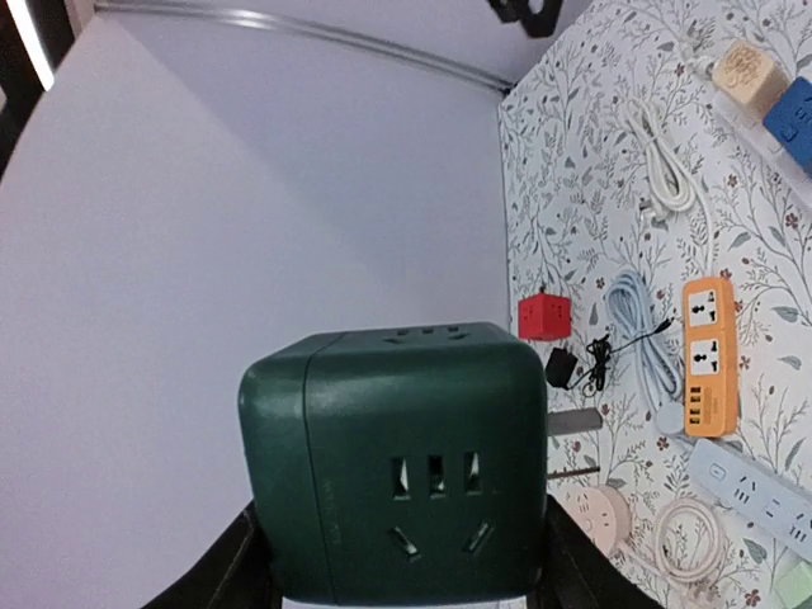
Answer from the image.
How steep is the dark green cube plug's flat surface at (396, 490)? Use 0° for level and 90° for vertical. 68°.
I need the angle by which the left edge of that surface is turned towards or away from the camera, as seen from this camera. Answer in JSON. {"direction": "away", "degrees": 5}
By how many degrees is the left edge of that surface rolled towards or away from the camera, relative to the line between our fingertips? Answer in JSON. {"direction": "away", "degrees": 3}
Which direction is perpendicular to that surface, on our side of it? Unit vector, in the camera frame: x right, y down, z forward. (-0.05, 0.03, -1.00)
